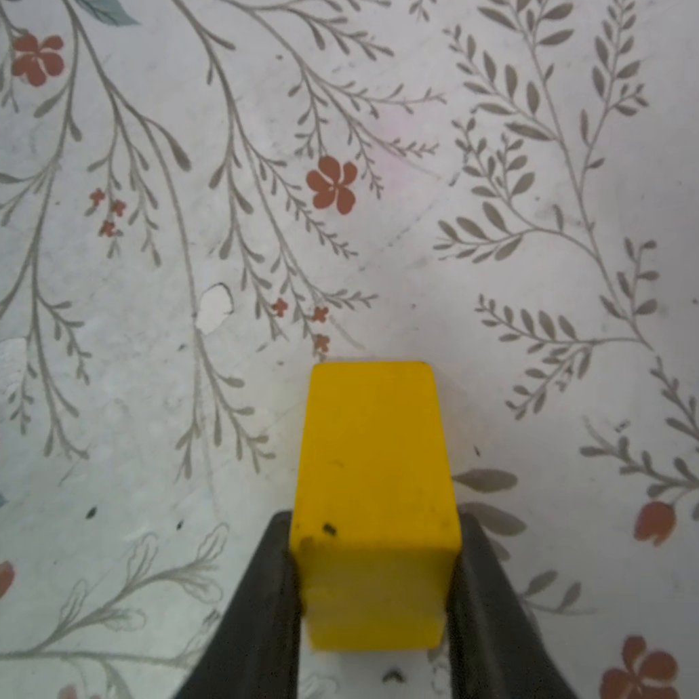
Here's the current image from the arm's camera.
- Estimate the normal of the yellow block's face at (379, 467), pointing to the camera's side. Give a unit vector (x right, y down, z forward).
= (-0.05, -0.72, -0.69)
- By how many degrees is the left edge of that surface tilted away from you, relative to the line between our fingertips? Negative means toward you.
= 1
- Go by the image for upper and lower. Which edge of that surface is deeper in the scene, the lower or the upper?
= The upper edge
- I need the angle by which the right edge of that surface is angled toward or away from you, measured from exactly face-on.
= 0 degrees
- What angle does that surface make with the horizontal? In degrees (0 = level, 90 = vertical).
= 44 degrees
